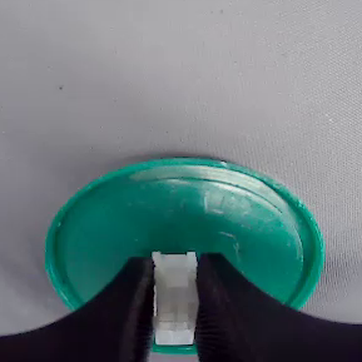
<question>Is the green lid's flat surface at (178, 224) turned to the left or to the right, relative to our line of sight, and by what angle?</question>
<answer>4 deg left</answer>
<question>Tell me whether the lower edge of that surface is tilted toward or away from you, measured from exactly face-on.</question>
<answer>Away</answer>
